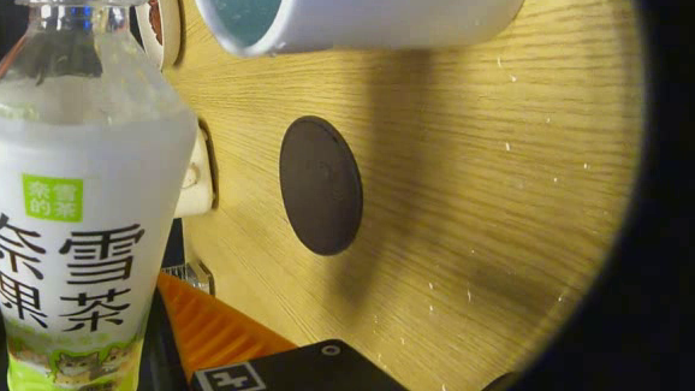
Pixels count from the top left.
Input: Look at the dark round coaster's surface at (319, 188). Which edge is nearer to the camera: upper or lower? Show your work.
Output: Normal (right, down, forward): [-0.78, 0.21, -0.58]
Result: upper
